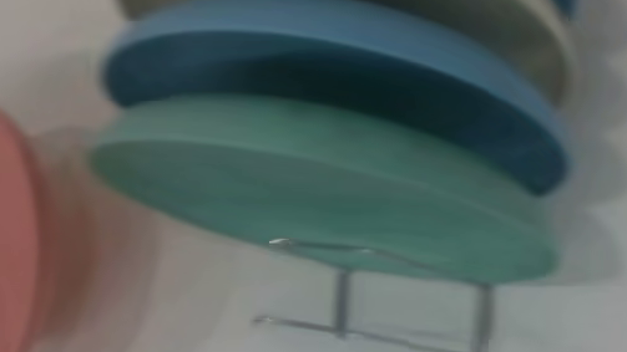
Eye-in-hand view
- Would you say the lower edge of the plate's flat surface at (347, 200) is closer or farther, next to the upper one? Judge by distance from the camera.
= Farther
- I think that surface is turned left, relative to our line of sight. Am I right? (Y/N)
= Y
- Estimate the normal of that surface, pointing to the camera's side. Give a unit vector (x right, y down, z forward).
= (-0.22, 0.94, -0.28)
